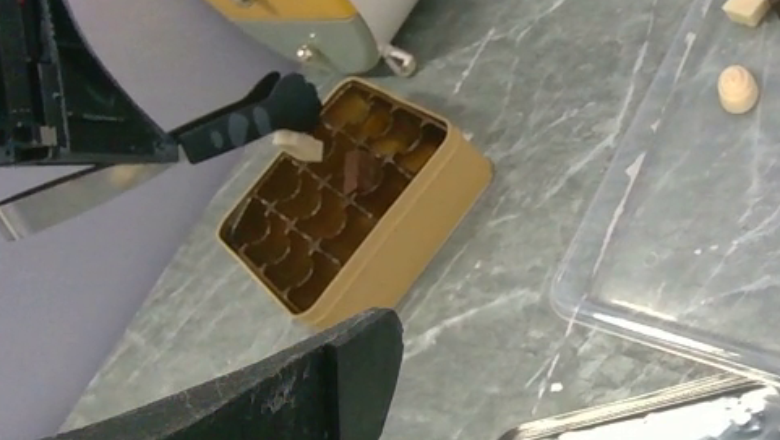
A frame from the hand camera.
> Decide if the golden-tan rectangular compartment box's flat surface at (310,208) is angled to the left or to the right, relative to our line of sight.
To the left.
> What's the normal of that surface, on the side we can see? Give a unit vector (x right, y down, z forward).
(-0.62, -0.50, -0.61)
